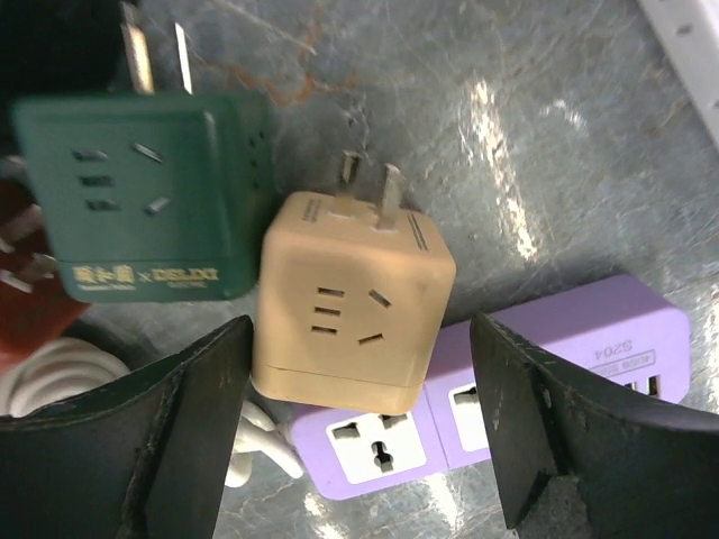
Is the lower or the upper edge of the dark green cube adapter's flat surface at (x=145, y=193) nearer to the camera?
upper

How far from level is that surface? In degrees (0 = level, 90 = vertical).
1 degree

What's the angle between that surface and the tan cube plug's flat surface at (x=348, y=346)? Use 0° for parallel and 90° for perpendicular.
2 degrees

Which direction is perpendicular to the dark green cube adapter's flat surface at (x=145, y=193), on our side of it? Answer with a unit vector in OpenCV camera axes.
[0.02, 0.38, -0.92]

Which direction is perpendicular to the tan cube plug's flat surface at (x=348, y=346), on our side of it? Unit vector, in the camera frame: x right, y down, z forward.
[-0.01, 0.36, -0.93]

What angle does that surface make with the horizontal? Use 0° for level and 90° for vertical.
2 degrees

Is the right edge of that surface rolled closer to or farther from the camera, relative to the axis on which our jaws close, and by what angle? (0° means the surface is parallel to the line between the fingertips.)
0 degrees

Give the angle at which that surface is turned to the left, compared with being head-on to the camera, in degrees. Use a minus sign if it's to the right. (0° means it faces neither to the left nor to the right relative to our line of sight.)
2

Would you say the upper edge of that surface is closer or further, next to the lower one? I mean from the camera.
closer

